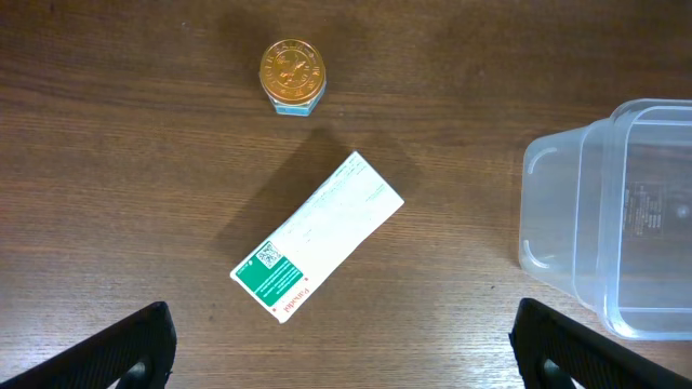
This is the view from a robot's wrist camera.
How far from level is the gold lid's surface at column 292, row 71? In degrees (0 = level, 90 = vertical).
3 deg

